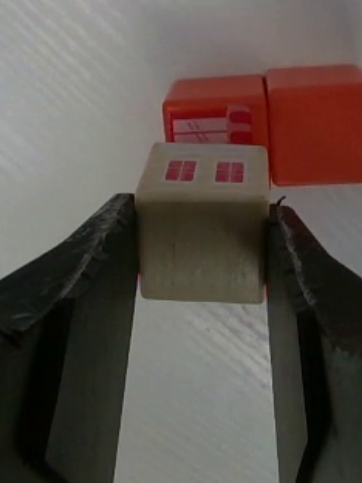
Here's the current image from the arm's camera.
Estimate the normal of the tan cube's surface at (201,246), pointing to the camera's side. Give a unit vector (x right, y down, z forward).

x=-0.09, y=0.47, z=-0.88

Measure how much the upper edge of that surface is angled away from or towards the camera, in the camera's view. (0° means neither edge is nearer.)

29 degrees towards the camera

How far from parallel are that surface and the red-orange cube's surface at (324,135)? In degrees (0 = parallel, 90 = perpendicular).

2 degrees

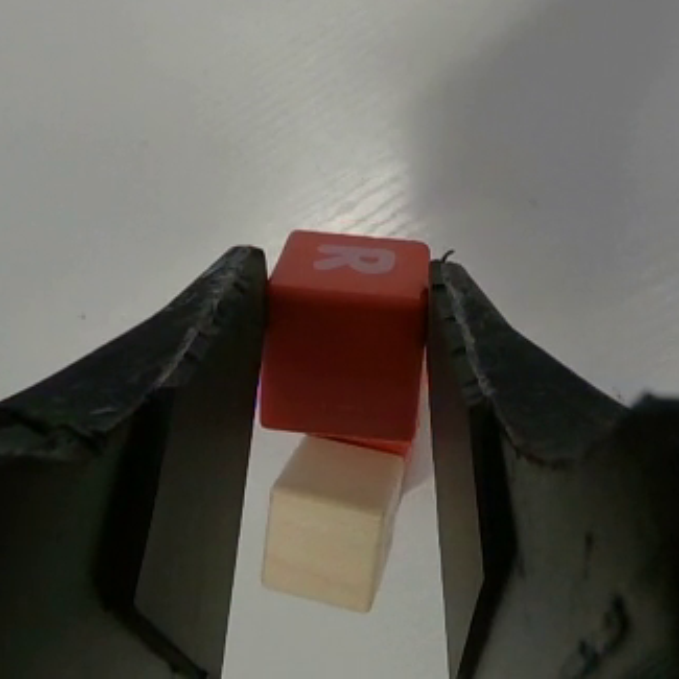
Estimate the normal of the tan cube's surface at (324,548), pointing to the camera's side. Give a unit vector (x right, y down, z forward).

x=-0.25, y=0.35, z=-0.90

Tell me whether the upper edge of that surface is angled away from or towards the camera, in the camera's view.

Towards the camera

